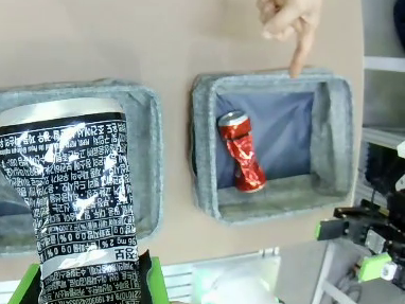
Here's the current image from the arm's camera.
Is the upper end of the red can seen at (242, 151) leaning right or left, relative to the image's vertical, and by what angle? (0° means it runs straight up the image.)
15° left.
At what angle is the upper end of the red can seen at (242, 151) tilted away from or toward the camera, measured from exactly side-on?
22° toward the camera.
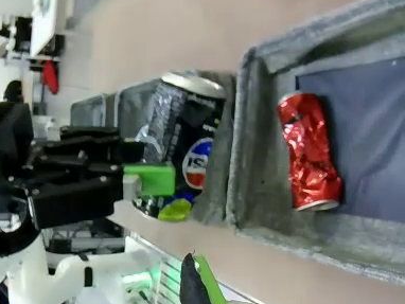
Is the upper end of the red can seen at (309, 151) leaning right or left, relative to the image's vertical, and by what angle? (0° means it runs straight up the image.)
10° left.
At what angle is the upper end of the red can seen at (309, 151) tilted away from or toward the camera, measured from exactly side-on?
12° away from the camera.
